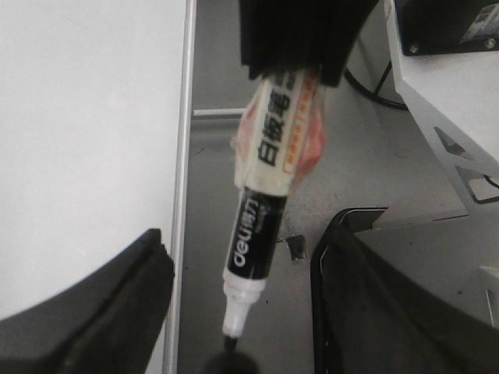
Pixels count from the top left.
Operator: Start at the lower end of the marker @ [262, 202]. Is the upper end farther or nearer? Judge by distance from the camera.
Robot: Nearer
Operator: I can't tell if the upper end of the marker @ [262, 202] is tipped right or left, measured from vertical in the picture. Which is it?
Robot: Right
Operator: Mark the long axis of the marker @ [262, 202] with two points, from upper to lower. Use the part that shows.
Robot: [293, 65] and [228, 348]
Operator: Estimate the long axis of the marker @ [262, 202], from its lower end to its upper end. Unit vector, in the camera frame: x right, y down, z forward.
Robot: [0.21, -0.96, -0.19]
